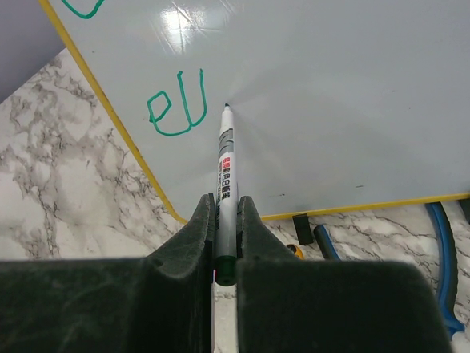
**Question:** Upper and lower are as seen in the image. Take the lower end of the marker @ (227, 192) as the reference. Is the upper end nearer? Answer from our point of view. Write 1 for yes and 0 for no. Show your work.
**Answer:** Ends: upper (227, 103); lower (226, 286)
Axis, lower to upper (right, down, forward): [-0.02, -0.56, 0.83]
Result: 0

